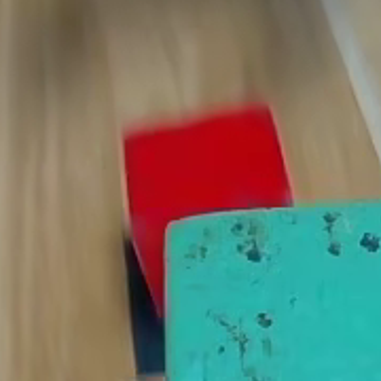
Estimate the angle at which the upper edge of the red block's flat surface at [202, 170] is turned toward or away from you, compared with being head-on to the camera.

47° away.

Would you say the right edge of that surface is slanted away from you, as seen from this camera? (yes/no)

No.

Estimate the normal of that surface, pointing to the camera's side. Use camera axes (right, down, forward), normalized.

(-0.17, -0.70, -0.69)

